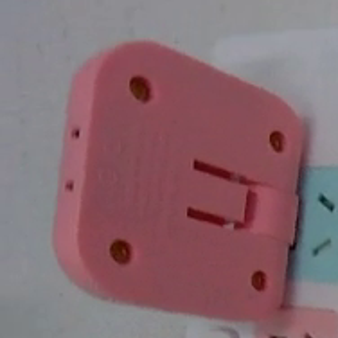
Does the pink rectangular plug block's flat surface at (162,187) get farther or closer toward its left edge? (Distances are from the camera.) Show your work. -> Normal (right, down, forward): [0.51, -0.12, -0.85]
Result: closer
